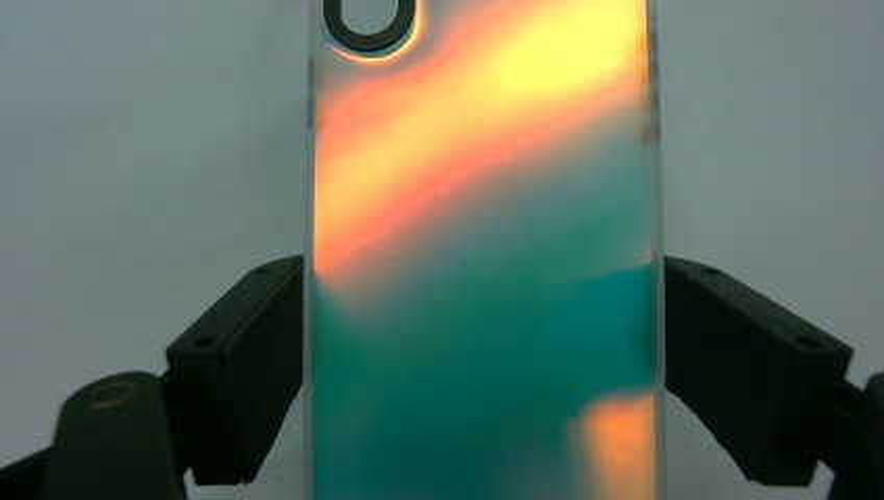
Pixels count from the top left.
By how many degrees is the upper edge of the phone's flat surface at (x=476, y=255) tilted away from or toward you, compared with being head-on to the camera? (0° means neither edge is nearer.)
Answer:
2° away from me
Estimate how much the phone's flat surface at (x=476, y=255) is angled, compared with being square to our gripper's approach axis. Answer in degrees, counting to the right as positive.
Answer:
-2
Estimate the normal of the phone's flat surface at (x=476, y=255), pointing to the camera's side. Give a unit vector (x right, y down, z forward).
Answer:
x=-0.03, y=-0.05, z=-1.00
